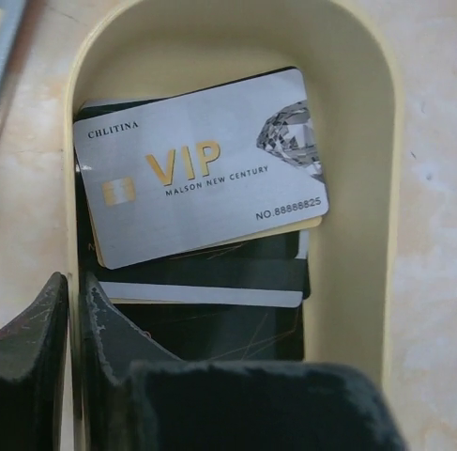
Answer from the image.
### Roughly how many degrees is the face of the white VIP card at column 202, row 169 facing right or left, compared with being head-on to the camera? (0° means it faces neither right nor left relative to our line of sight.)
Right by 18°.

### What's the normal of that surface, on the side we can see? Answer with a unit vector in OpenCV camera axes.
x=0.36, y=0.04, z=-0.93

